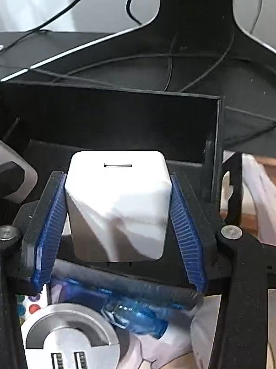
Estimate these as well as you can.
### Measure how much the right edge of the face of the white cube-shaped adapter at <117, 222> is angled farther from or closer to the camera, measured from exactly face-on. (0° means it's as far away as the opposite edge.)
farther by 1 deg

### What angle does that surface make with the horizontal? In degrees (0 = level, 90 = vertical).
69 deg

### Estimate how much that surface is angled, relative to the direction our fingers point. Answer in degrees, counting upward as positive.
-6

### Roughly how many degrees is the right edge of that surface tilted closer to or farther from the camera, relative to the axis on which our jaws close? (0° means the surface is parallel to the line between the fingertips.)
0 deg

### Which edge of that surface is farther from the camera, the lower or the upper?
lower

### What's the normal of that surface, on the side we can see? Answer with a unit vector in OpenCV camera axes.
[0.07, 0.58, -0.81]

